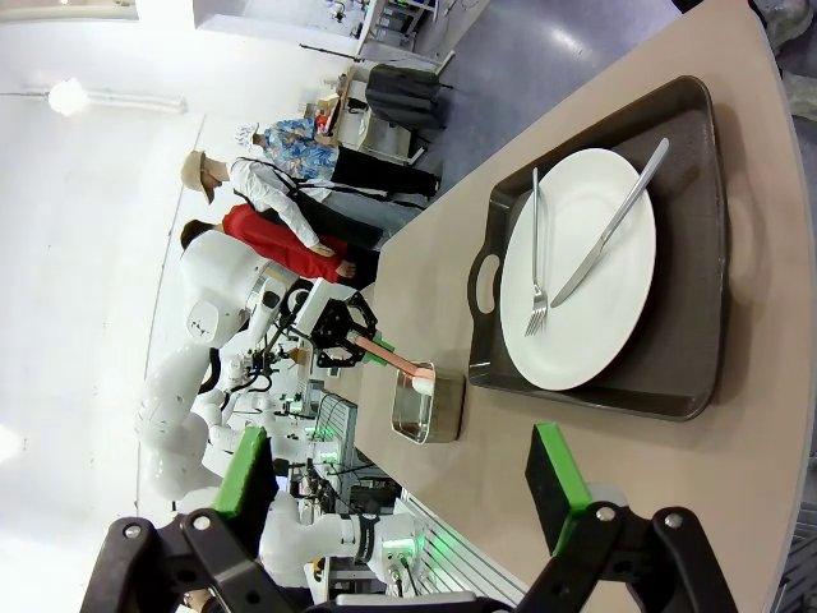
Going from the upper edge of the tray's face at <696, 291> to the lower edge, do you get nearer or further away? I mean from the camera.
Nearer.
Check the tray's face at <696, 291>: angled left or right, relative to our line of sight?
Left.
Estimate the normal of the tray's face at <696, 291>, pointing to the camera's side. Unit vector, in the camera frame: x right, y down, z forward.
(-0.91, -0.17, -0.39)
